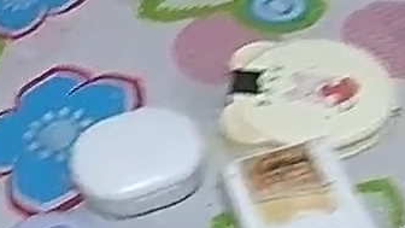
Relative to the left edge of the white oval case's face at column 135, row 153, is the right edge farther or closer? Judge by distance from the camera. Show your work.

Normal (right, down, forward): x=-0.08, y=-0.73, z=-0.68
Result: Closer.

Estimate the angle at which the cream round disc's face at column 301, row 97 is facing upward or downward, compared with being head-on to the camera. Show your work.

Normal (right, down, forward): x=-0.11, y=-0.72, z=-0.68
Result: 48° up.

